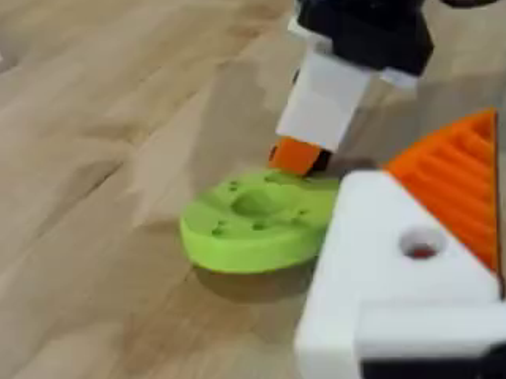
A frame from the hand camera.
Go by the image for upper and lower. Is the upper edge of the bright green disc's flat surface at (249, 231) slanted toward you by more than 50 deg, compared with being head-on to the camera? no
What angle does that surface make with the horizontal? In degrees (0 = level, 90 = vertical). 17 deg
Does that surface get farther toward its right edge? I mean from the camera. no
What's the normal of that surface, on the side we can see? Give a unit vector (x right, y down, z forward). (-0.11, -0.88, -0.47)
